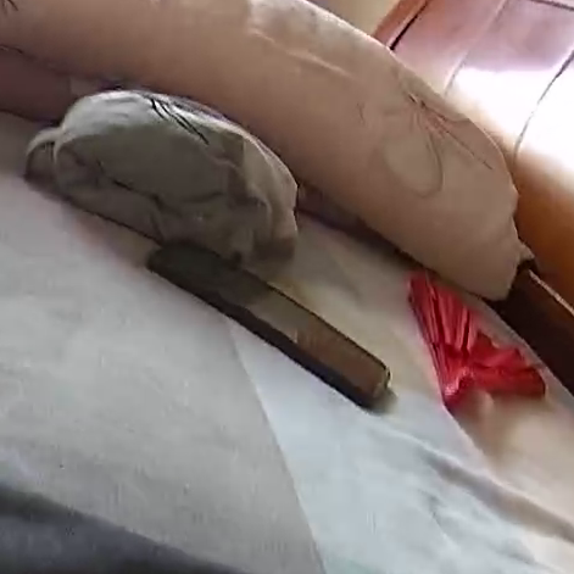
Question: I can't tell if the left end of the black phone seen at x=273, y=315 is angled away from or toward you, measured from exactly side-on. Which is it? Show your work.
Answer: Ends: left x=155, y=245; right x=385, y=393
Axis, right to left (right, down, forward): [-0.87, -0.47, 0.14]
Result: away

